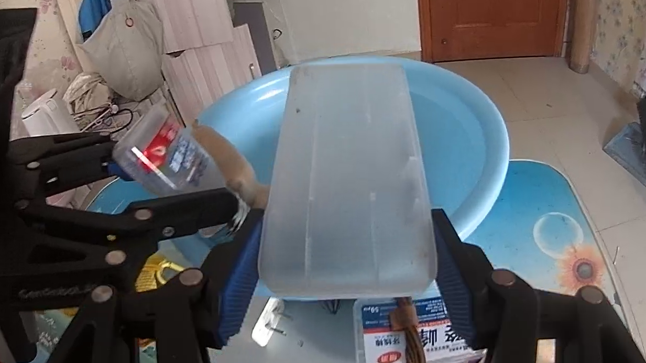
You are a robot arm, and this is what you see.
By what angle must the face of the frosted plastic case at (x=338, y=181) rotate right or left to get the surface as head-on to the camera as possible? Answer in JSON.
{"turn": "right", "degrees": 7}
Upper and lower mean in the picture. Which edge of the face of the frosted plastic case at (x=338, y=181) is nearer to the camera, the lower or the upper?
the lower edge
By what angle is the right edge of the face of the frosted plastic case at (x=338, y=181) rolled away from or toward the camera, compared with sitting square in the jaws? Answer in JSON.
{"direction": "toward", "degrees": 5}
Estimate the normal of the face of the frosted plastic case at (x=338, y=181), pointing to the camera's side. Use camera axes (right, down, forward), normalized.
(-0.15, -0.47, -0.87)
